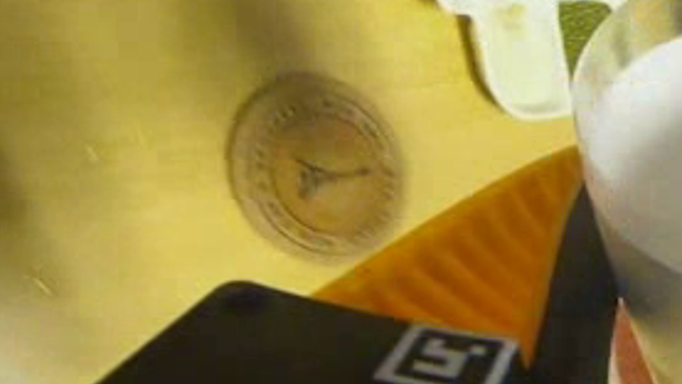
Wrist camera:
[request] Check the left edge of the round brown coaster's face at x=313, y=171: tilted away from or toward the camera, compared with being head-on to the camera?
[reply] toward
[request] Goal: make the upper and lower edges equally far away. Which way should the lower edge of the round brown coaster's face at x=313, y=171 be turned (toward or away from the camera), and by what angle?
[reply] turn it 1° away from the camera
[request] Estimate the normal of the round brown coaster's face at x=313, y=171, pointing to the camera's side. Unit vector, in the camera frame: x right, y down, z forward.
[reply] (0.58, 0.00, -0.82)
